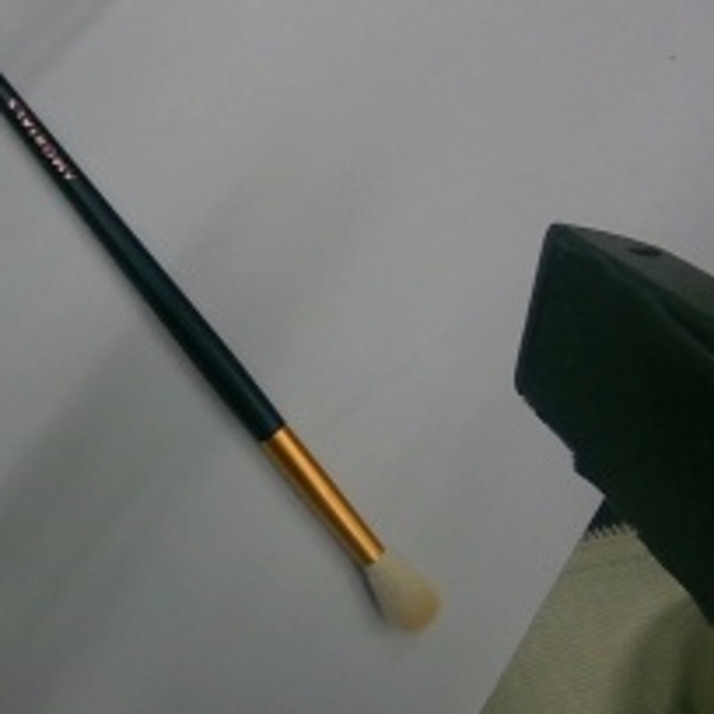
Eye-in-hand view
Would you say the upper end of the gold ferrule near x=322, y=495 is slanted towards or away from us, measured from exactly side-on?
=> towards
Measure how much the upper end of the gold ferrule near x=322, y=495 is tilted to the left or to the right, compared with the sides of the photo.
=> left by 40 deg
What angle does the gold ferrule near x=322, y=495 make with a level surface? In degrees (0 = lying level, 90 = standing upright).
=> 0 deg
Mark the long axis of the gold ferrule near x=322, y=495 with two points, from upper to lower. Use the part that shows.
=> x=272, y=435 and x=375, y=559
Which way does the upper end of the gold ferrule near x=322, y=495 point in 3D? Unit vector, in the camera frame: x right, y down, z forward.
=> x=-0.62, y=-0.76, z=-0.19
